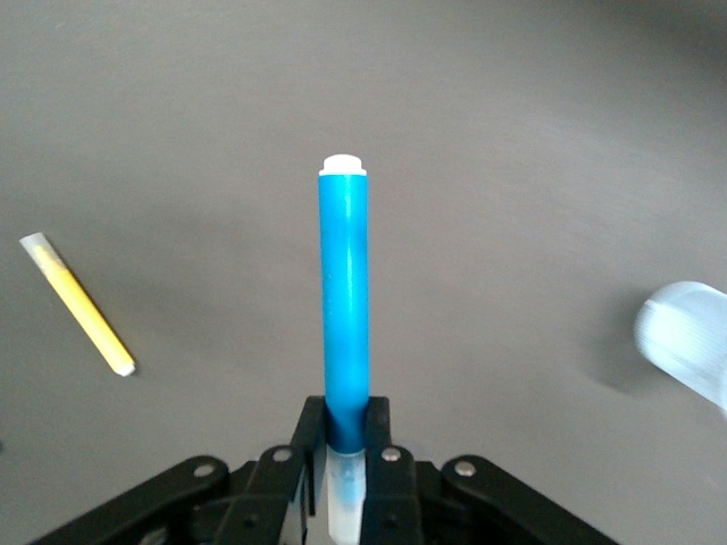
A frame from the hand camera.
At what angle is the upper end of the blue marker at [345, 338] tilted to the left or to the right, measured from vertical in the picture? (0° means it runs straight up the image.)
1 degree left
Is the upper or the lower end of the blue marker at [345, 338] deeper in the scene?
lower
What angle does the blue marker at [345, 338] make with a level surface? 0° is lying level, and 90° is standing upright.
0 degrees
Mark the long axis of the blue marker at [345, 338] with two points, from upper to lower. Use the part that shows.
[342, 154] and [349, 544]
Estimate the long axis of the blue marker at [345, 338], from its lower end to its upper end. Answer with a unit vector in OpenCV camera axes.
[-0.01, -0.98, -0.21]
